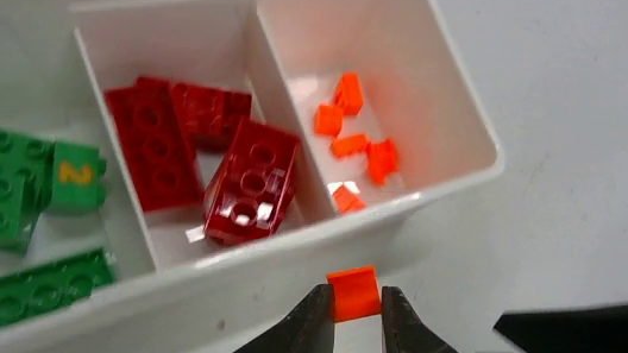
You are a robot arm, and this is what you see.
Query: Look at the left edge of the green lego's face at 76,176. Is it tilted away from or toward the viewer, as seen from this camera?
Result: Toward
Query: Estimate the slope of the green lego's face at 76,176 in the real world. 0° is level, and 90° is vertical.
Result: 24°
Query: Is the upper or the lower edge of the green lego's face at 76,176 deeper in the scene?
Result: Upper
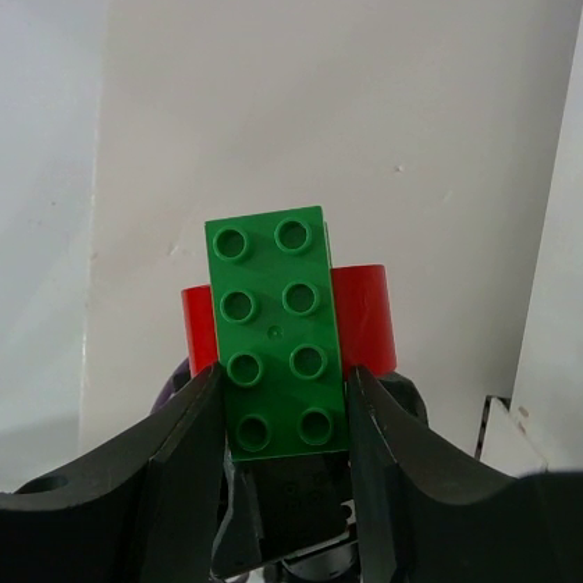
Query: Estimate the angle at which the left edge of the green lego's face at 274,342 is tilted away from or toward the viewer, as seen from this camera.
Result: Away by 8°
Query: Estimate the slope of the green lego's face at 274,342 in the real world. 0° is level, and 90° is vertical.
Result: 88°
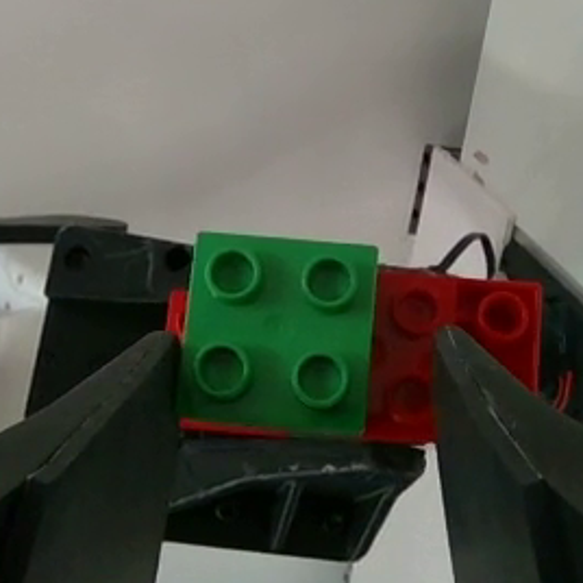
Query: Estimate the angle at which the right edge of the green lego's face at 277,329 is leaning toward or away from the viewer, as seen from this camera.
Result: Toward by 4°
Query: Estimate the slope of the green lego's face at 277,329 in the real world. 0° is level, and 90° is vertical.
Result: 76°
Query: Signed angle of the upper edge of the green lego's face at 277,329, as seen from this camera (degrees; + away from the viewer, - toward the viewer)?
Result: 3
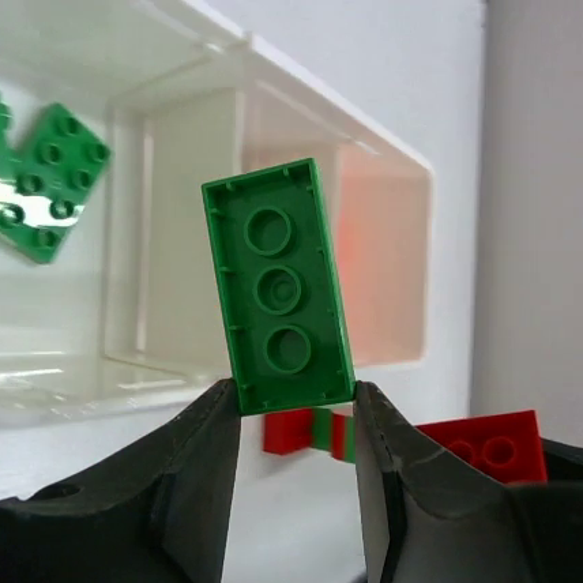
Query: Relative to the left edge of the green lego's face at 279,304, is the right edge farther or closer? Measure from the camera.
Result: Closer
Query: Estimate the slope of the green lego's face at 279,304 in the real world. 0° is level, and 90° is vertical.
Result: 69°
